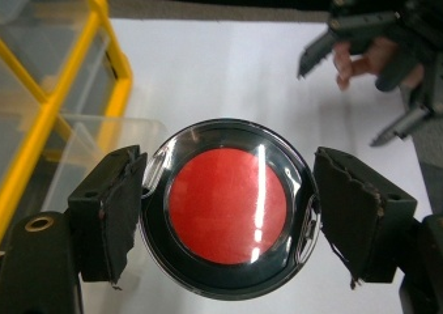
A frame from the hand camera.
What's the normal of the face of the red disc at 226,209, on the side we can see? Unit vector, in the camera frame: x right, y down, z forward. [0.06, -0.38, -0.92]
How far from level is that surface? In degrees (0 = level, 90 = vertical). 7°.
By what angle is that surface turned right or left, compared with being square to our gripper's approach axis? 1° left.
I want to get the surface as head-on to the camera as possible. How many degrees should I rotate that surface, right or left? Turn it 4° left.
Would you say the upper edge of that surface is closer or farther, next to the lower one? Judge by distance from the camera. Farther.
